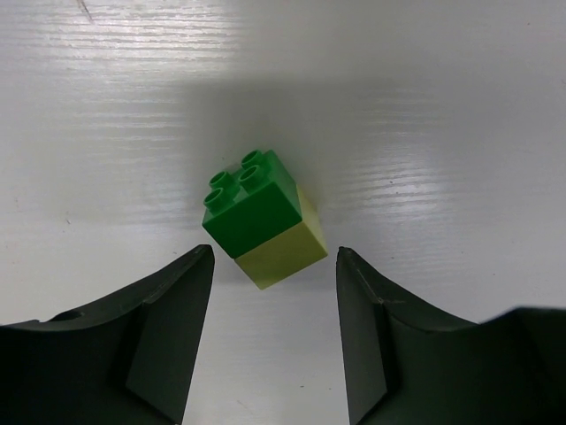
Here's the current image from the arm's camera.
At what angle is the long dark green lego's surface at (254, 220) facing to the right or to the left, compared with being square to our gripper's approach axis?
3 degrees to the right
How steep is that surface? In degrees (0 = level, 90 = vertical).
1 degree
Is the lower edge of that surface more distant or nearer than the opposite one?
more distant
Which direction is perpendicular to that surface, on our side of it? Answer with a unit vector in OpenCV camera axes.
x=0.04, y=0.48, z=-0.87
